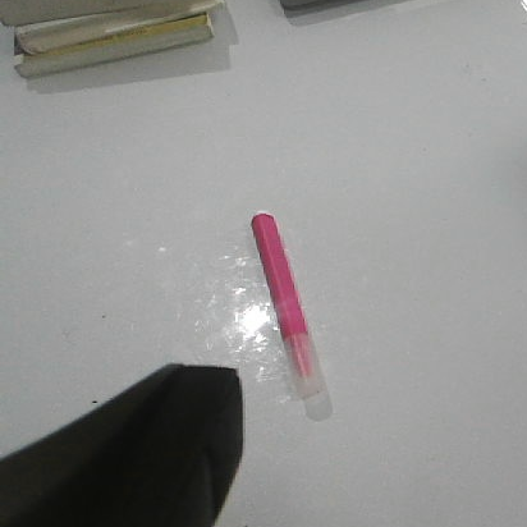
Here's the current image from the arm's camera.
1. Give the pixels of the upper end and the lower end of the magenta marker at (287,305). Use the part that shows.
(260,213) and (314,397)
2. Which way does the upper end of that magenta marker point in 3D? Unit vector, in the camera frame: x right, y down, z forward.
(-0.23, -0.84, 0.50)
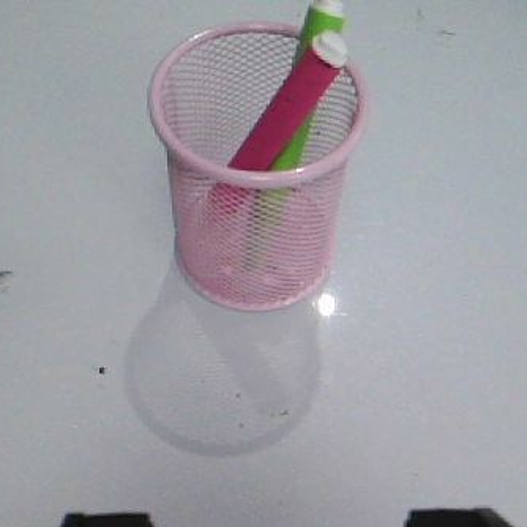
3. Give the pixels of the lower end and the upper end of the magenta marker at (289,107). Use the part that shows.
(242,175) and (339,34)
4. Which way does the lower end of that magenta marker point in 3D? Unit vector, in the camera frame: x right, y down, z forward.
(-0.46, 0.54, 0.71)
